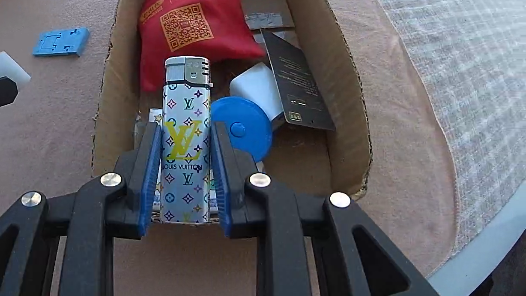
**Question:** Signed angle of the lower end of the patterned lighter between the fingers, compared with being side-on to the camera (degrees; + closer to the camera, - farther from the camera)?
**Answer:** 6

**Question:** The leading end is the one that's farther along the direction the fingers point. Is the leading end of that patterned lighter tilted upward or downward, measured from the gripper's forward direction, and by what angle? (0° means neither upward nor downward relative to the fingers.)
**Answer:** 53 deg upward

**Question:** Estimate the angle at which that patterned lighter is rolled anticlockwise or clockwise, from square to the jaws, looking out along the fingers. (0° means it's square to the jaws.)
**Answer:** 2 deg clockwise

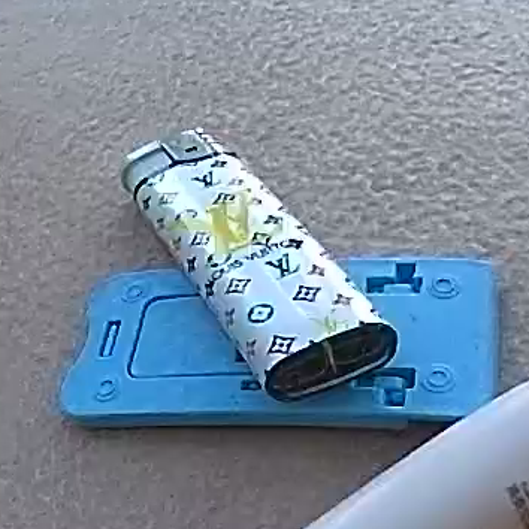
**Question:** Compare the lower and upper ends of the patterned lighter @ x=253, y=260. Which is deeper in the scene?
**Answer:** the upper end

